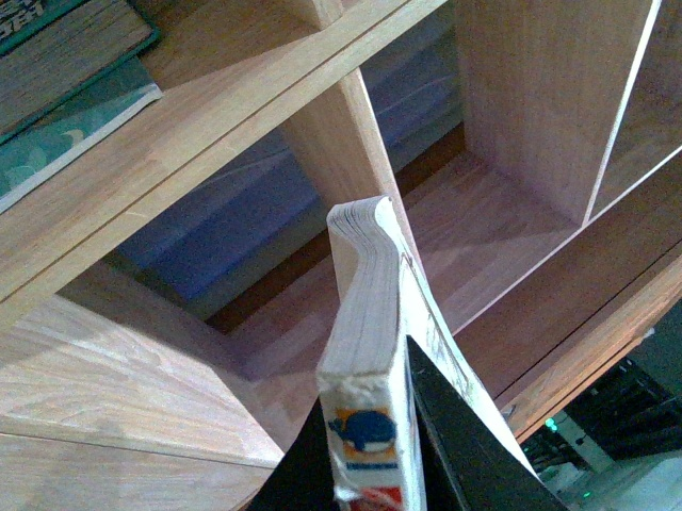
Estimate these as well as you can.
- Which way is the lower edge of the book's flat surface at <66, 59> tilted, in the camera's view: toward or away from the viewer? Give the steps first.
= Normal (right, down, forward): x=0.51, y=0.64, z=-0.57
Result: Away.
